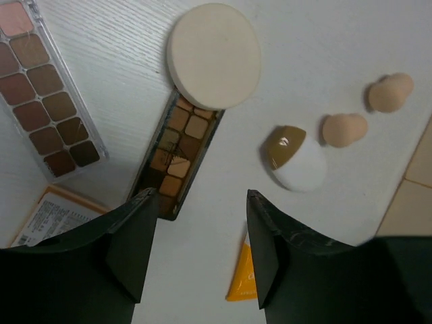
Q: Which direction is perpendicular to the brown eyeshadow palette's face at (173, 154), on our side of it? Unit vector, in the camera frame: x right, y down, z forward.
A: x=0.40, y=0.28, z=-0.87
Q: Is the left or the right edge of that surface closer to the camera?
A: the left edge
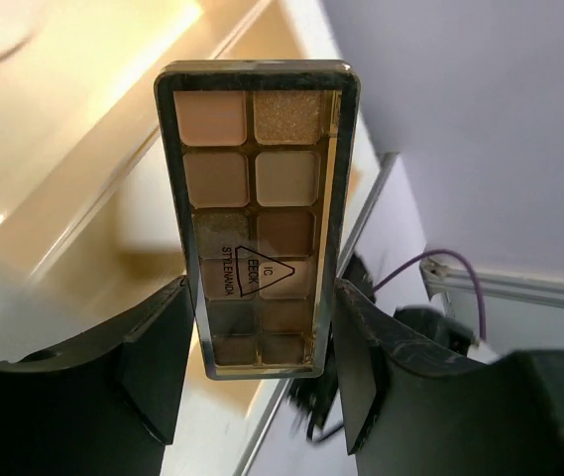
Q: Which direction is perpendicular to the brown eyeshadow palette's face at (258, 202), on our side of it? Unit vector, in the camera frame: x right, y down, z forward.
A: x=0.02, y=0.57, z=-0.82
